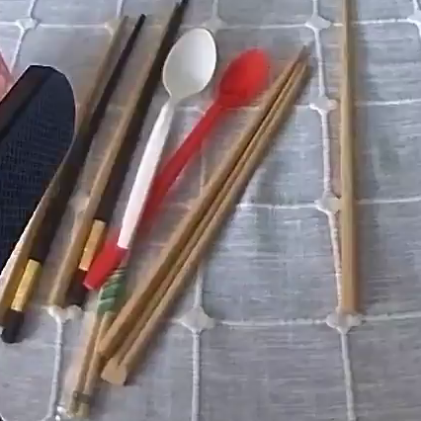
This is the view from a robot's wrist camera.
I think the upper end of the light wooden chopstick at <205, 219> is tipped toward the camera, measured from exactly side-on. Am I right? no
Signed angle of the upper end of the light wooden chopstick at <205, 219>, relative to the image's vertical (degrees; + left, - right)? -33
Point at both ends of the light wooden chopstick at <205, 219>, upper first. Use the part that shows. <307, 55> and <101, 377>
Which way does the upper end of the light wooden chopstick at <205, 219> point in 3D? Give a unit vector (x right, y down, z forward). [0.50, -0.80, 0.33]
